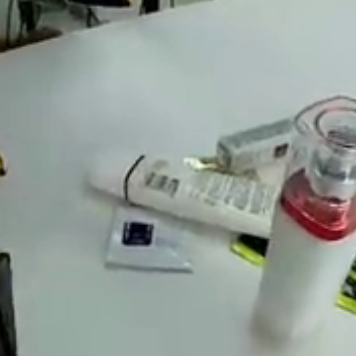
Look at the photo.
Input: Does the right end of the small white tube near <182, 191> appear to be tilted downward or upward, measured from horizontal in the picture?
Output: downward
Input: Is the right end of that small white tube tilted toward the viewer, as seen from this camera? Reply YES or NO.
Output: YES
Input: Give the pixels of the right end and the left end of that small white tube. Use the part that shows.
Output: <274, 213> and <92, 163>
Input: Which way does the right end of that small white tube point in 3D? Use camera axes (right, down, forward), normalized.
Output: x=0.94, y=0.25, z=-0.23
